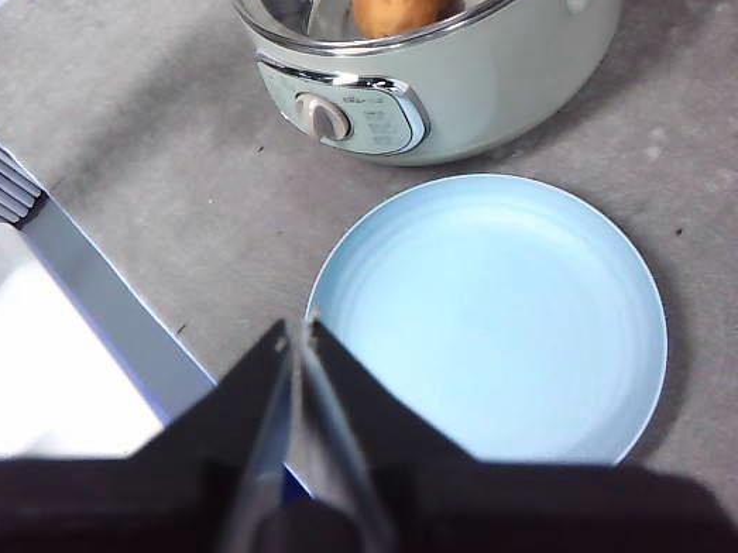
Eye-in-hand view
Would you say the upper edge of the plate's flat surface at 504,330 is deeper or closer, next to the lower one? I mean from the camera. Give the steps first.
Normal (right, down, forward): [-0.31, -0.36, -0.88]
Result: deeper
